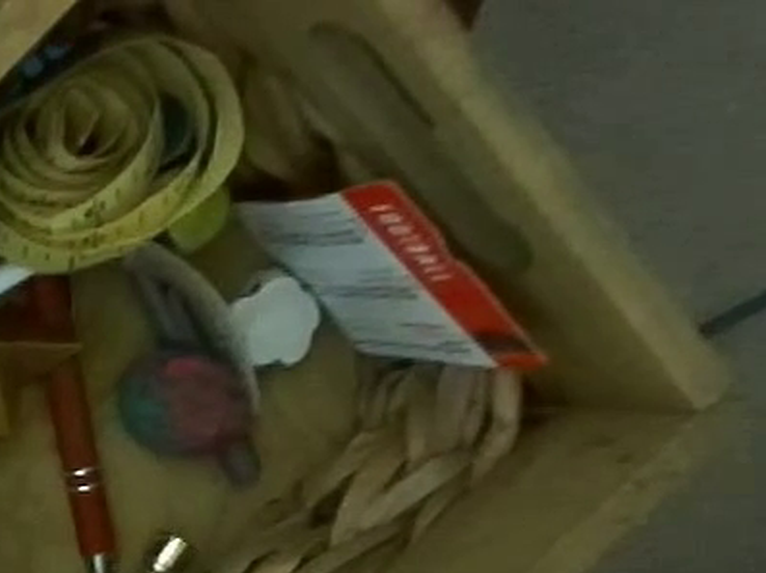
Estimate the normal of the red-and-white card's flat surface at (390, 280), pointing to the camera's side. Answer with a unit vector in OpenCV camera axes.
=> x=-0.61, y=0.71, z=-0.35
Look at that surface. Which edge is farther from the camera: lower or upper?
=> lower
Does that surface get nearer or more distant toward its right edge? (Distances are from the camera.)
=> nearer
